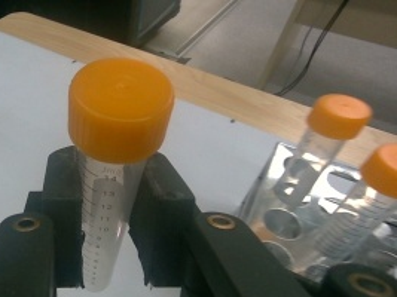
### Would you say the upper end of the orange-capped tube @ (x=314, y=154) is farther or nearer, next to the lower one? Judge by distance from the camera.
Nearer

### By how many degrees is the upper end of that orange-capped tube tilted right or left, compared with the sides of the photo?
33° right

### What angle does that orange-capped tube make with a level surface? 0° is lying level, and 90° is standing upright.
85°

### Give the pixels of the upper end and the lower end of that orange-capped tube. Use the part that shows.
(x=351, y=97) and (x=282, y=205)

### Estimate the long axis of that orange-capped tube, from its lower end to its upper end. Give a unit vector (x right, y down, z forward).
x=0.15, y=-0.71, z=-0.69

